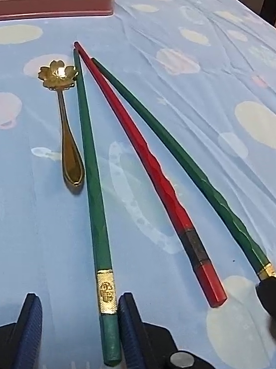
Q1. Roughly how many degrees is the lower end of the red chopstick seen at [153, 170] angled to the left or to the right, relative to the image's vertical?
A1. right by 29°

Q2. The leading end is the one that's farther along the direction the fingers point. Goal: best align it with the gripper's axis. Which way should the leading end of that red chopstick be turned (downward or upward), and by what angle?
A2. turn it down by 43°

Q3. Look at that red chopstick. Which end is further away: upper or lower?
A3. upper

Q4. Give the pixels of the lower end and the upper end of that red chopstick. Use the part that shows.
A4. [219, 305] and [75, 42]

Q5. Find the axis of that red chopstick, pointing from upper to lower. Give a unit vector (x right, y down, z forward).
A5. x=0.37, y=0.76, z=-0.53

